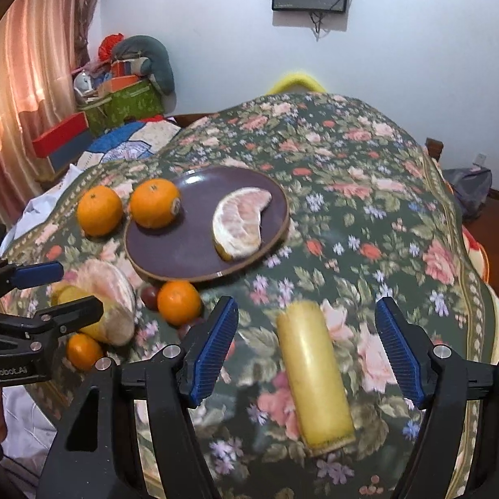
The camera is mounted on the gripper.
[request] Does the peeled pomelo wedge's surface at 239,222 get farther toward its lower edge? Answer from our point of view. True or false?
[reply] False.
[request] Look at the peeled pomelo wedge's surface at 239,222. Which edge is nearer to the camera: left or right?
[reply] Left.
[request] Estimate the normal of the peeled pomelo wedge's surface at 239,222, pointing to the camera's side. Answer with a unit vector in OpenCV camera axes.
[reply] (0.11, -0.69, -0.72)
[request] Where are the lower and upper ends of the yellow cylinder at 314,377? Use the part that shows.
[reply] 334,451 and 296,301
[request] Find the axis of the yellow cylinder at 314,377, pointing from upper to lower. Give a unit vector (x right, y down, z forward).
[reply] (0.08, 0.77, -0.63)
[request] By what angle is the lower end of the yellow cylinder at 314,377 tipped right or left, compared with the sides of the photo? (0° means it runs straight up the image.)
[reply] Right by 14 degrees.
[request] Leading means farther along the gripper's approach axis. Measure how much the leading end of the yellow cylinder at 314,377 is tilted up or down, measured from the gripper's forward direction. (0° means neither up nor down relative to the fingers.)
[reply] Up by 35 degrees.
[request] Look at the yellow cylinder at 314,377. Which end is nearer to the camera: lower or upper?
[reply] Lower.
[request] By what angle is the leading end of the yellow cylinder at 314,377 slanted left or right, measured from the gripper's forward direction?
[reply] Left by 15 degrees.
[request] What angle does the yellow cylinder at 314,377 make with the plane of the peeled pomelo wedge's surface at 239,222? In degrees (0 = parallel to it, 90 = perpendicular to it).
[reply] 4 degrees.
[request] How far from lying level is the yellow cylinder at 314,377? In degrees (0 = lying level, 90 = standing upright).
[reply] 0 degrees.
